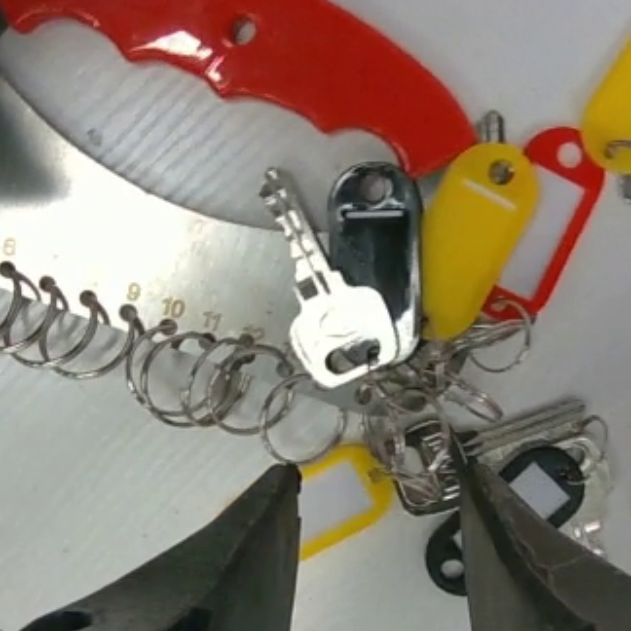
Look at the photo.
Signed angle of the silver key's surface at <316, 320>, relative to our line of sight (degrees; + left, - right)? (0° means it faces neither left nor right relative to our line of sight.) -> 14
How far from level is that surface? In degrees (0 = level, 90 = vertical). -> 11°
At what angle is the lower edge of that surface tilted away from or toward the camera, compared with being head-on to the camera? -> 3° away from the camera
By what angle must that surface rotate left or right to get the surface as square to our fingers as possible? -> Turn it 12° right
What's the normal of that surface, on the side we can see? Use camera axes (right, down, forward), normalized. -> (-0.24, 0.04, -0.97)
